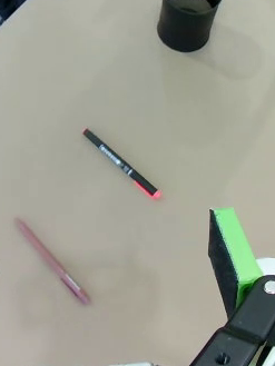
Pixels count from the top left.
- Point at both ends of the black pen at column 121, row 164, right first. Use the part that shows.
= column 159, row 197 and column 84, row 130
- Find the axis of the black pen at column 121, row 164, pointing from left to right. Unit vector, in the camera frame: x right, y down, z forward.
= [0.74, 0.67, -0.11]
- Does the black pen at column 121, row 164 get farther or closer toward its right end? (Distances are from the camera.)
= Closer.
